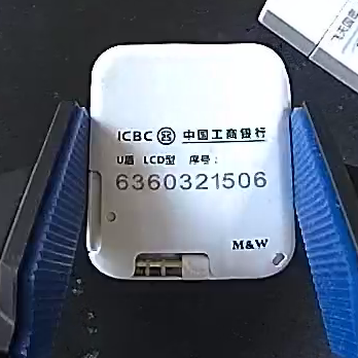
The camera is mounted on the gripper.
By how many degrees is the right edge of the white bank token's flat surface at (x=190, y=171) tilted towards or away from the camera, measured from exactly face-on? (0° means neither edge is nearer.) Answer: 0°
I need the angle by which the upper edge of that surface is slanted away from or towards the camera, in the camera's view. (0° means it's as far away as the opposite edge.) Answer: away by 7°
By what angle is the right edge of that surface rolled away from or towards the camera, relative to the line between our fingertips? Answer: 0°
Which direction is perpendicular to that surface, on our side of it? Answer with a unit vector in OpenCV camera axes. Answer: x=-0.01, y=-0.10, z=-0.99
